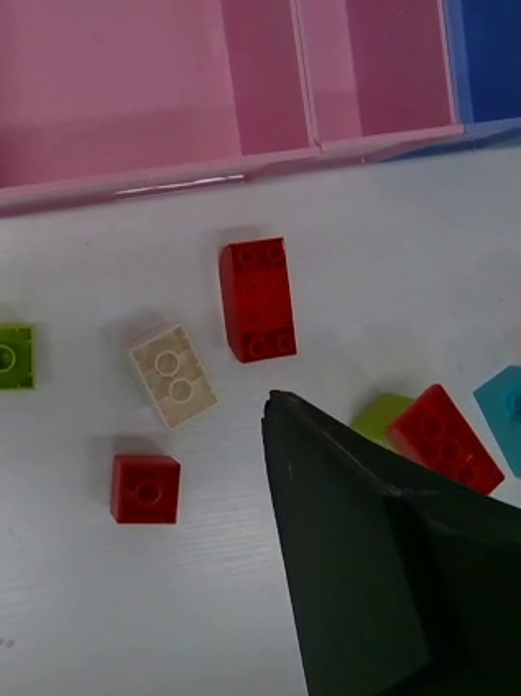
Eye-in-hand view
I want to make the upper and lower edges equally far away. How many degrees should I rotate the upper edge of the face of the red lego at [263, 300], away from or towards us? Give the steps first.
Normal (right, down, forward): x=0.40, y=0.08, z=-0.91
Result: 0 degrees
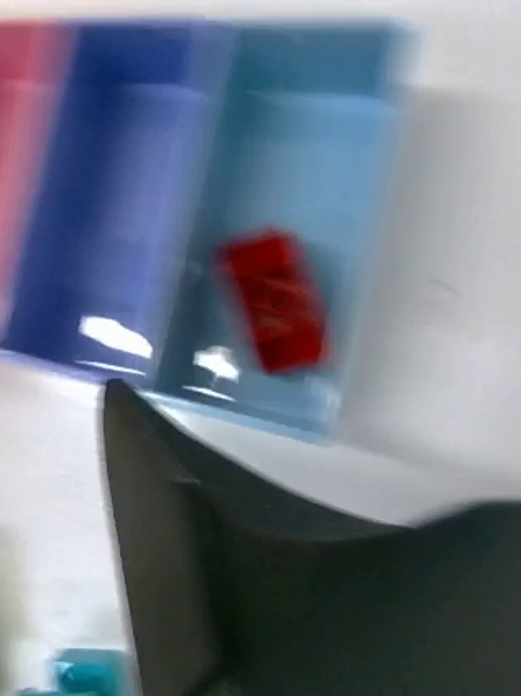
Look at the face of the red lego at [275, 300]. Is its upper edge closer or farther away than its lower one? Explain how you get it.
Normal (right, down, forward): x=-0.14, y=-0.19, z=-0.97
Result: Farther away
